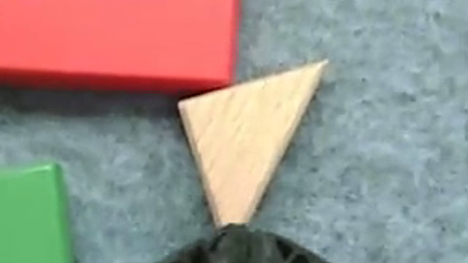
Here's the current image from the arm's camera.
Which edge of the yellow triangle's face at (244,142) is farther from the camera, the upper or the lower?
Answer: Upper
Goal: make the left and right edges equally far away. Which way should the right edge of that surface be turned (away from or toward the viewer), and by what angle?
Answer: Turn it toward the viewer by 1°
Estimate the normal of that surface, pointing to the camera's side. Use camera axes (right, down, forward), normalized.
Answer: [0.01, -0.19, -0.98]
